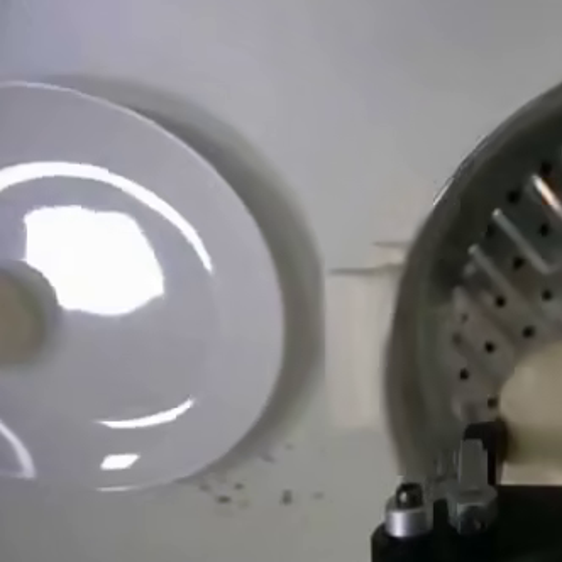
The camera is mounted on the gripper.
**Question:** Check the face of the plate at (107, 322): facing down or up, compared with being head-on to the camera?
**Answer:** Down.

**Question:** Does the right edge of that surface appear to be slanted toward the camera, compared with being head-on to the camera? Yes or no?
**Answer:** Yes.

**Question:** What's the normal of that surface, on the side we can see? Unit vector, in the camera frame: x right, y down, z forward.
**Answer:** [-0.37, 0.23, -0.90]

